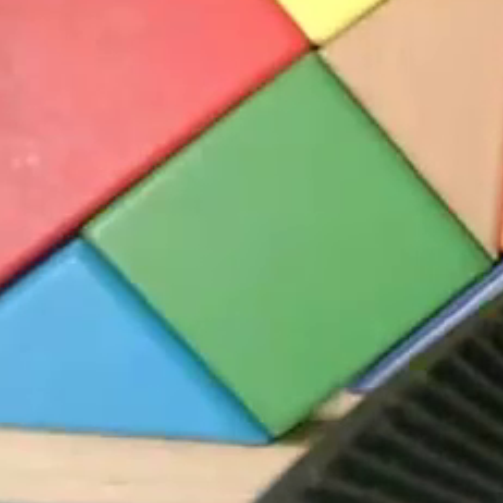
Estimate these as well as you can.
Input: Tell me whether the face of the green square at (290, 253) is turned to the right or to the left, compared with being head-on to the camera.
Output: left
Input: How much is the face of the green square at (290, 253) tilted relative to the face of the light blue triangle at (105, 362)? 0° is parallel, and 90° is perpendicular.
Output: 2 deg
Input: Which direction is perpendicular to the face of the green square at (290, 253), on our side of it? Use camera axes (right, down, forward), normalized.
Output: x=-0.29, y=0.25, z=-0.92
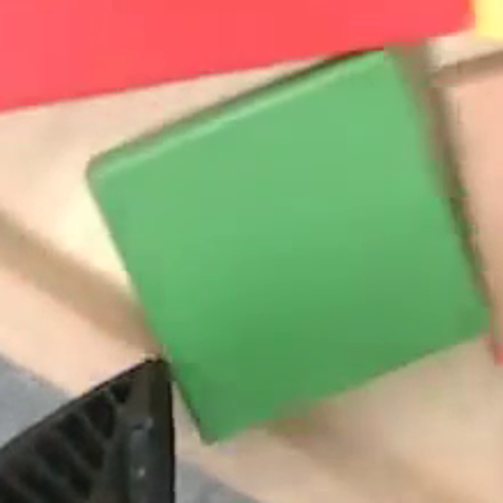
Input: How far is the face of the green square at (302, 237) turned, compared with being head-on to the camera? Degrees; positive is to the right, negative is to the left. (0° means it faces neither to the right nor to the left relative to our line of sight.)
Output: 4
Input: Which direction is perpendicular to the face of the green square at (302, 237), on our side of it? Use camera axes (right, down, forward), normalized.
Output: x=0.02, y=0.42, z=-0.91
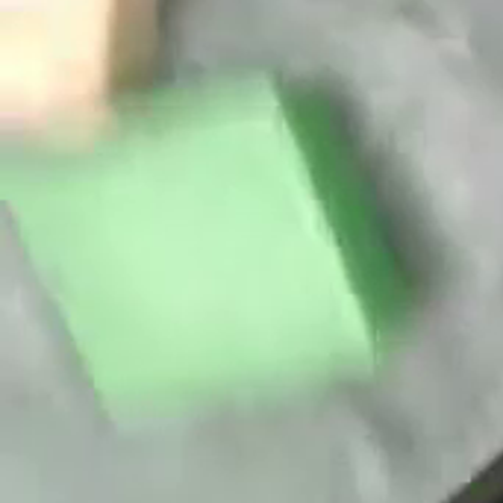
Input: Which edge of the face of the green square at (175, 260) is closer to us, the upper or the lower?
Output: upper
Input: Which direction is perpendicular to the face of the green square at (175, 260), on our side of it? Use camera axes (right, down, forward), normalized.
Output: x=-0.42, y=0.35, z=-0.84
